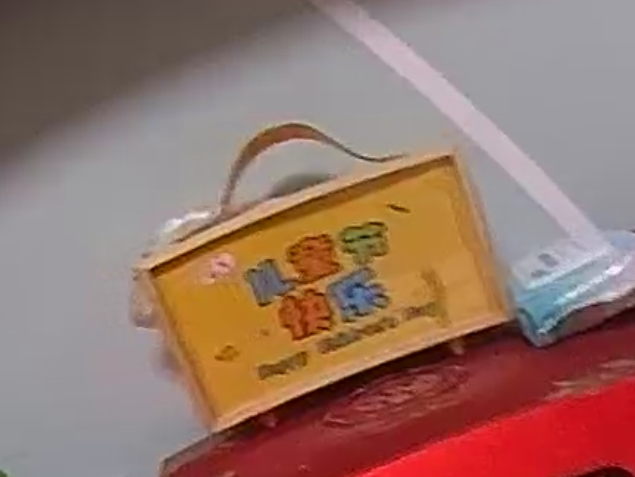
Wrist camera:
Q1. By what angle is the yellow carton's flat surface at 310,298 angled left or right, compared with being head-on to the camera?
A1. right by 2 deg

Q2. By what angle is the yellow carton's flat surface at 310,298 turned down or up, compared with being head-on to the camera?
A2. down by 6 deg

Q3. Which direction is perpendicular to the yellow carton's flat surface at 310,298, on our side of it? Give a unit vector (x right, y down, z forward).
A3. x=0.03, y=0.03, z=-1.00

